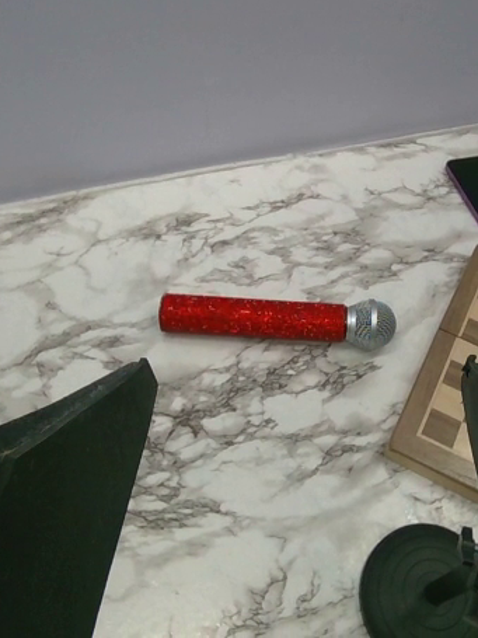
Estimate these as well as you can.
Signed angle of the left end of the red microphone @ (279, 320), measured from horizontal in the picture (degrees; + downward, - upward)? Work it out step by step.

Ends: left (159, 312); right (395, 328)
Result: -4

